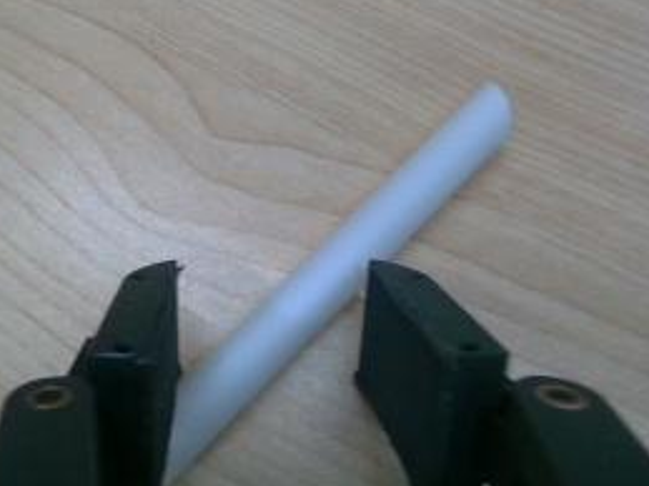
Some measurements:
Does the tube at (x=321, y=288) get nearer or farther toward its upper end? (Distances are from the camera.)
Farther.
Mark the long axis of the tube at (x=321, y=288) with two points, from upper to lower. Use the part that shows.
(x=508, y=95) and (x=147, y=464)
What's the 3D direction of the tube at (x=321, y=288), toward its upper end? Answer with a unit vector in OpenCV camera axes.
(0.67, -0.68, 0.30)
